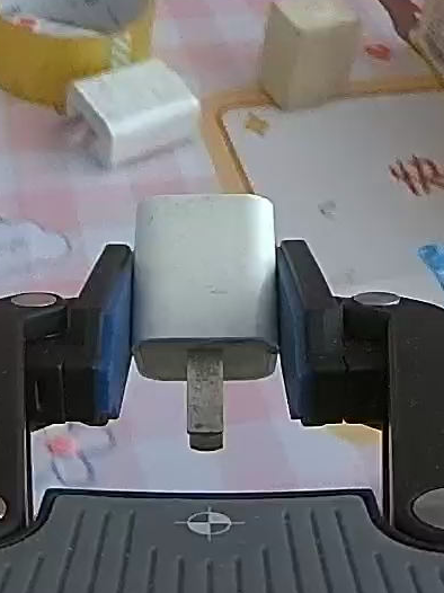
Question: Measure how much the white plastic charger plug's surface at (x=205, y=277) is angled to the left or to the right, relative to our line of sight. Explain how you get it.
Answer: Normal (right, down, forward): (-0.05, -0.41, -0.91)
Result: 4° to the left.

